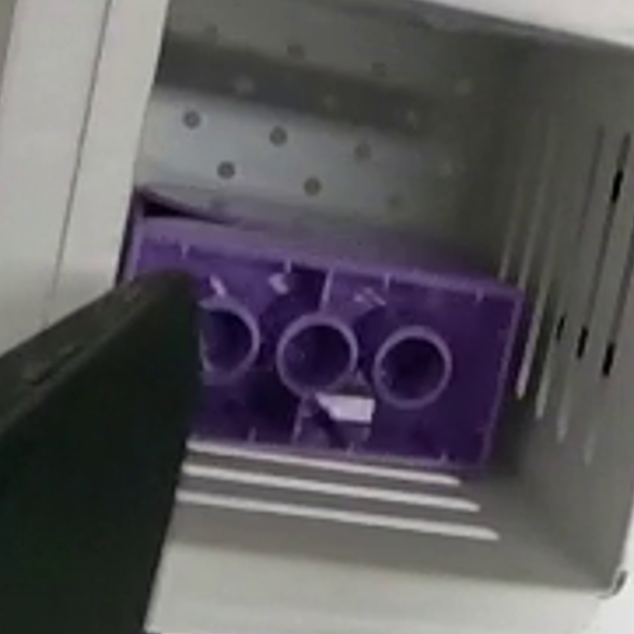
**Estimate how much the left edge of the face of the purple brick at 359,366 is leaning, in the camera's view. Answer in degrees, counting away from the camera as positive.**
-10

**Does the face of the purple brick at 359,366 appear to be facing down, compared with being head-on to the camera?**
Yes

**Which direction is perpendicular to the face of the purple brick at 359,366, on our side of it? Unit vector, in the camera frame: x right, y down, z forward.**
x=0.14, y=0.16, z=-0.98

